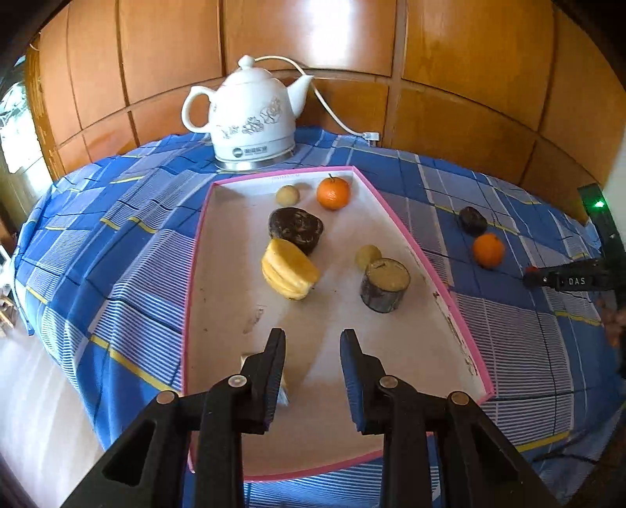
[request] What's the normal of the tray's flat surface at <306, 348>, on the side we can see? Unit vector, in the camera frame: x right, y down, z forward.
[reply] (0.02, -0.71, -0.71)
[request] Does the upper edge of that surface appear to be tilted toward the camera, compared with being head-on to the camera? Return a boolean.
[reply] false
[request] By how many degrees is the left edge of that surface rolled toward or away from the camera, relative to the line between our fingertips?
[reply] 0°
